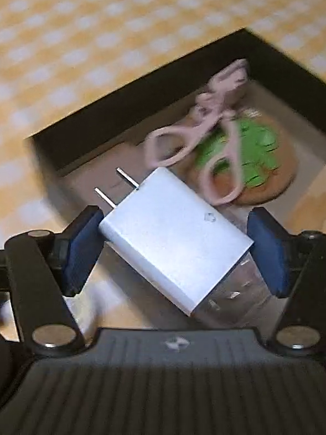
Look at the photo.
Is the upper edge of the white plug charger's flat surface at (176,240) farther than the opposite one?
Yes
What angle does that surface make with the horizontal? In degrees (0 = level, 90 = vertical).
11 degrees
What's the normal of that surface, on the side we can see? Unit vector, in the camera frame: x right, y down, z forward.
x=-0.06, y=-0.33, z=-0.94
